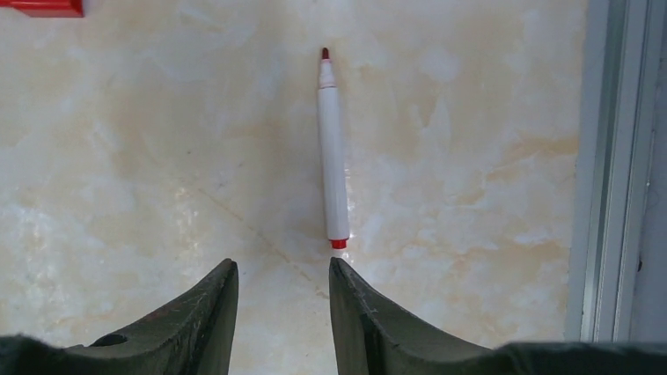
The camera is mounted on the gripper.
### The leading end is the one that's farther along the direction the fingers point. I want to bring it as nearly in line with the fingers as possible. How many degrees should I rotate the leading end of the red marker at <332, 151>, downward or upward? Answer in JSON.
{"turn": "down", "degrees": 51}

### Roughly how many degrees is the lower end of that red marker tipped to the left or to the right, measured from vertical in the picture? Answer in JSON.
{"direction": "right", "degrees": 4}

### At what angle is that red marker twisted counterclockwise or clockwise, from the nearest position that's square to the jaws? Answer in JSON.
{"direction": "CCW", "degrees": 7}

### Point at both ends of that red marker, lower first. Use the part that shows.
<338, 248> and <324, 47>

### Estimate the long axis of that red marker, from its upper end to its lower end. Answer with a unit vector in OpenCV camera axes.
[0.07, 0.99, 0.12]

